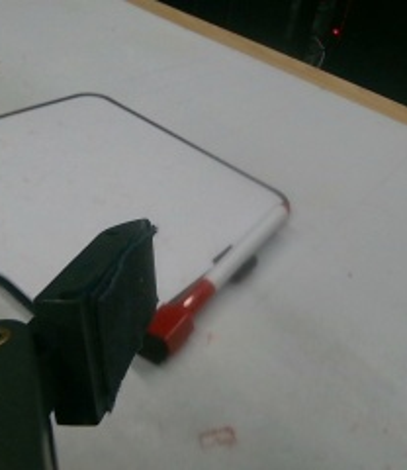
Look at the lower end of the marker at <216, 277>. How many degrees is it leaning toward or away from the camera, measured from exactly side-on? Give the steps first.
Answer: Ends: lower <140, 354>; upper <287, 205>
Axis, upper to lower (right, down, forward): x=-0.56, y=0.47, z=-0.68
Result: Toward by 43 deg
